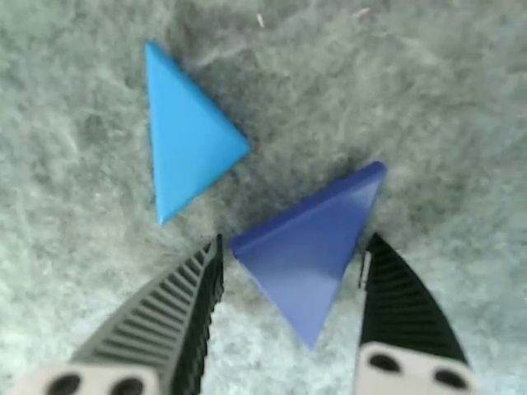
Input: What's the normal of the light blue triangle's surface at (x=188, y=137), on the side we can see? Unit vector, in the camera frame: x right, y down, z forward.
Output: [0.04, 0.38, -0.93]
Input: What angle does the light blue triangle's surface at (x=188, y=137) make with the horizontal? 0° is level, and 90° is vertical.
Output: 1 degree
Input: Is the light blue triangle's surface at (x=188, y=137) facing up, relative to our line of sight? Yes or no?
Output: no
